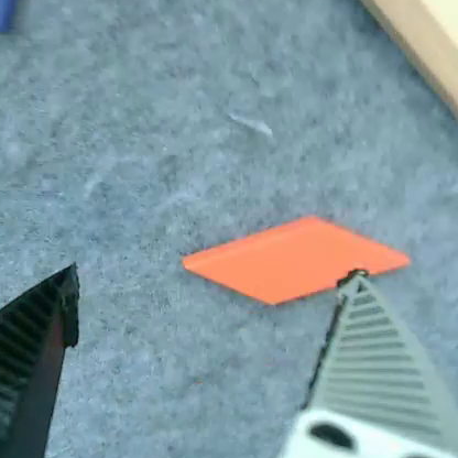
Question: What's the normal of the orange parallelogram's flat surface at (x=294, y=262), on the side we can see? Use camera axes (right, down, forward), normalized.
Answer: x=0.14, y=0.34, z=-0.93

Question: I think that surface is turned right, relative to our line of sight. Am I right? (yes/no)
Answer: yes

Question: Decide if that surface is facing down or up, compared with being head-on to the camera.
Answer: down

